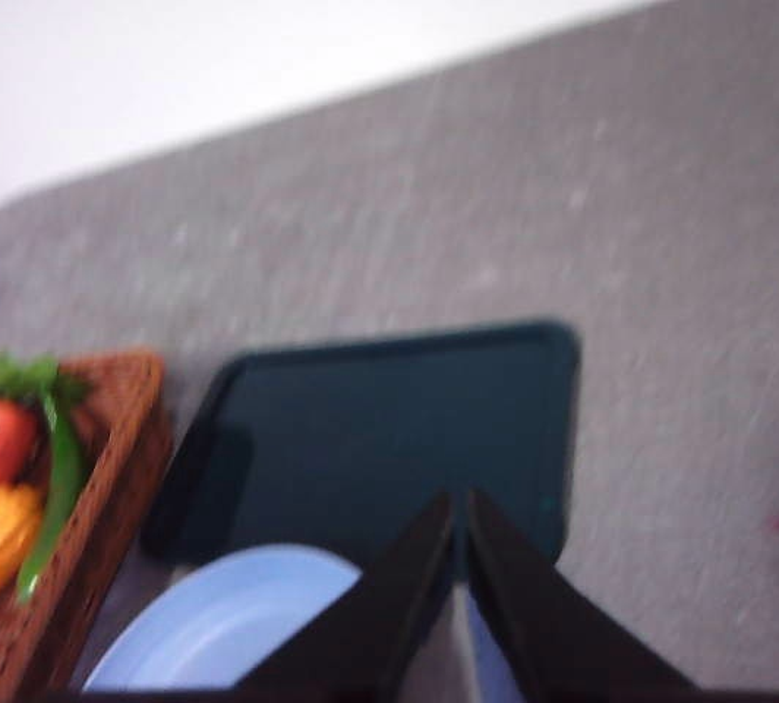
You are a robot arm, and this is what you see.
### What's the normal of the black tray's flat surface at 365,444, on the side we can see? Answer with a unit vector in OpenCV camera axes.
[-0.44, -0.60, -0.67]

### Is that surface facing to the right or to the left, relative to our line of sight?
Left.

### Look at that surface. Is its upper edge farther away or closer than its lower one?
Farther away.

